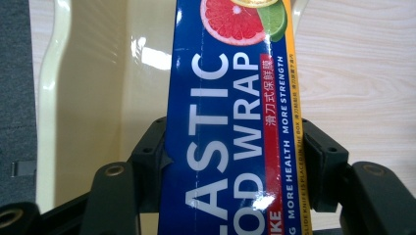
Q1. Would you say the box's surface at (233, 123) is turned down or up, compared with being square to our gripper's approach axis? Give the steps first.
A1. Normal (right, down, forward): (0.02, -0.27, -0.96)
Fingers: (0.00, -0.30, 0.95)
Result: up

